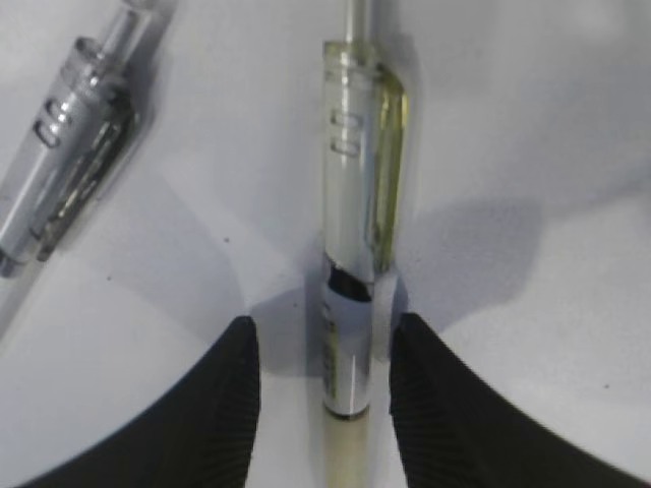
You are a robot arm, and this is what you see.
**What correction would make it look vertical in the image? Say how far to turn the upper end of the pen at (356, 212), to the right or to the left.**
Turn it left by 3 degrees.

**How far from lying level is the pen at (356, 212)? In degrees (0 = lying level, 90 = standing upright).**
3 degrees.

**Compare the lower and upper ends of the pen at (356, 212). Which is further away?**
Lower.

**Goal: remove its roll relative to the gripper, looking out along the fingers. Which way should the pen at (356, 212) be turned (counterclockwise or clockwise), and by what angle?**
Turn it CCW by 2 degrees.

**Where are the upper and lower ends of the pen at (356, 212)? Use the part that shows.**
(369, 0) and (344, 418)

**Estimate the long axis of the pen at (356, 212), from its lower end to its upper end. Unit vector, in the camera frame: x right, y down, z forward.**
[0.03, -0.91, -0.40]

